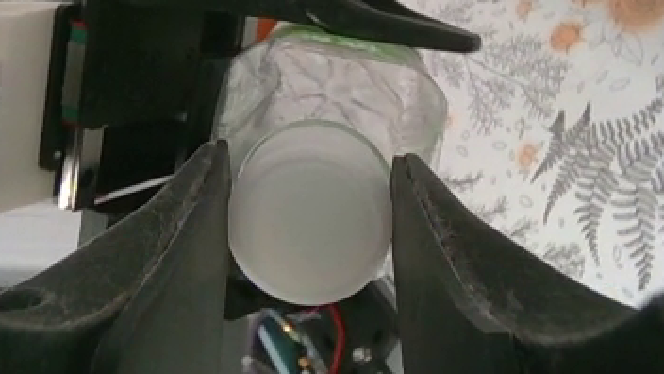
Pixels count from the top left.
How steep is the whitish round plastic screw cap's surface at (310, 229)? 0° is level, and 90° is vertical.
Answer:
60 deg
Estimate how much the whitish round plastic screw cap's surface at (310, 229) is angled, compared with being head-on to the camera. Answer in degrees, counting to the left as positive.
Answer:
-1
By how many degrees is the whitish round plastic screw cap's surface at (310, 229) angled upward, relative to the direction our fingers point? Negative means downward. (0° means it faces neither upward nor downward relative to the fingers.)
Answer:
43
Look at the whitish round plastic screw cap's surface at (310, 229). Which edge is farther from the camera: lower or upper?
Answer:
Lower
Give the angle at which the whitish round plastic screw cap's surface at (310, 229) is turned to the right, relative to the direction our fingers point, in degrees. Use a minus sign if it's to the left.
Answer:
3
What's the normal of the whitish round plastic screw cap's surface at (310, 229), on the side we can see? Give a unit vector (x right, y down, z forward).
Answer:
x=0.05, y=0.27, z=-0.96
